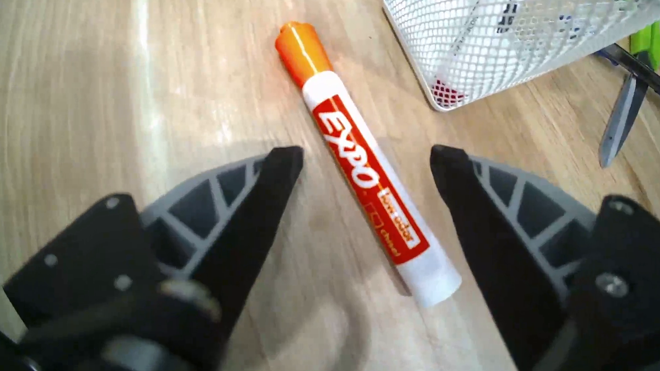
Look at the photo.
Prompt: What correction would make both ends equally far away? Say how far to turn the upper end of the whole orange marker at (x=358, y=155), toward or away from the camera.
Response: Turn it 7 degrees toward the camera.

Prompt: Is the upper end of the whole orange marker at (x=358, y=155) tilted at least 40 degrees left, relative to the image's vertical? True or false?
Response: False.

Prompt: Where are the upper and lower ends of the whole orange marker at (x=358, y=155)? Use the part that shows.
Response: (x=287, y=23) and (x=442, y=301)

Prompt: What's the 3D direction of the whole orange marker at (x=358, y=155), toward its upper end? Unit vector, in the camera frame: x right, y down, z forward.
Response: x=-0.47, y=-0.88, z=0.07

